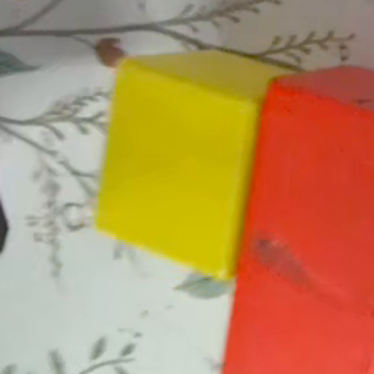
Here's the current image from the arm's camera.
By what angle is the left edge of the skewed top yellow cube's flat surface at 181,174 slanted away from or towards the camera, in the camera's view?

40° away from the camera

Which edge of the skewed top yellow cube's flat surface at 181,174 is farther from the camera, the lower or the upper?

the lower edge

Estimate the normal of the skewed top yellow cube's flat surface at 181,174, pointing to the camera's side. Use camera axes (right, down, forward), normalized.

[-0.62, 0.17, -0.76]

